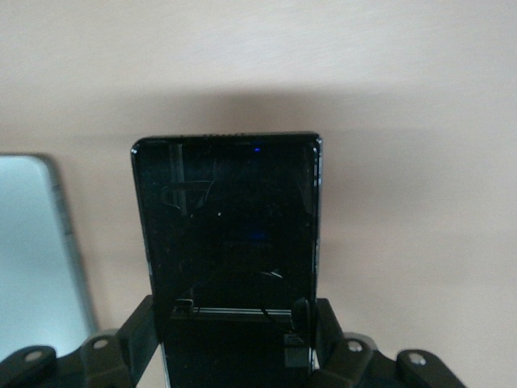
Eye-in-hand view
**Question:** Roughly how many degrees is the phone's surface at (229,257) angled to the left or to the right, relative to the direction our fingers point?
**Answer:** To the left by 5°.

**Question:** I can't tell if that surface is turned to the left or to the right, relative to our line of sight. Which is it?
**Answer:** To the left.

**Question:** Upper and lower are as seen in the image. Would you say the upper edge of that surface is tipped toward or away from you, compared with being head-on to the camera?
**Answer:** Toward me.

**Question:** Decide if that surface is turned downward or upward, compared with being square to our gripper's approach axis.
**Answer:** Downward.

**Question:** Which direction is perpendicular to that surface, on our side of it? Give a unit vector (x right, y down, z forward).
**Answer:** (-0.08, 0.27, -0.96)

